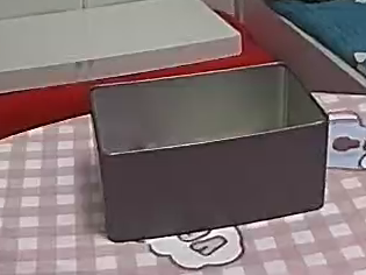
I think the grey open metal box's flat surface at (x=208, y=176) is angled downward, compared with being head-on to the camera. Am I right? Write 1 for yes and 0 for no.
1

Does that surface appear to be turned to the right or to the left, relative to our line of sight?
right

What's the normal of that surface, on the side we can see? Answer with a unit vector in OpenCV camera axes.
(0.18, 0.50, -0.85)

